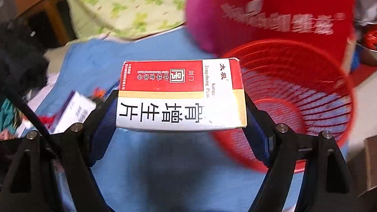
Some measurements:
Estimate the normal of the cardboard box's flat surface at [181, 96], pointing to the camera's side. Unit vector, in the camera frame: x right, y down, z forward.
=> (-0.02, -0.26, -0.97)
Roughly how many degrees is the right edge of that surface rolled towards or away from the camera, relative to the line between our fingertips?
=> 5 deg towards
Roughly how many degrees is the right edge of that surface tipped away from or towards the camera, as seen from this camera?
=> 4 deg towards
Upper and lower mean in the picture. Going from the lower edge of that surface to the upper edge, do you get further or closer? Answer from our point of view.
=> Further
